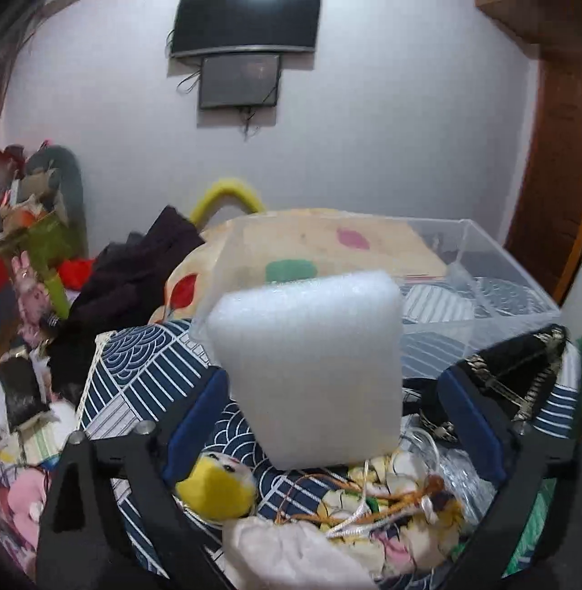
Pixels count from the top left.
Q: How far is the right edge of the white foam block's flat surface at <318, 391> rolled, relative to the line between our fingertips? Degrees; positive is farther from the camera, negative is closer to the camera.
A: 5
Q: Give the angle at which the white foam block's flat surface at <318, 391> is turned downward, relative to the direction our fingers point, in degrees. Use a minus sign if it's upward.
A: 10
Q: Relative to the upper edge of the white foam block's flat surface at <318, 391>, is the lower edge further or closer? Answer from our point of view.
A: Further.
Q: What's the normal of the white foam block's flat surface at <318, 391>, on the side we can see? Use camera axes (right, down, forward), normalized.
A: [-0.05, 0.43, -0.90]
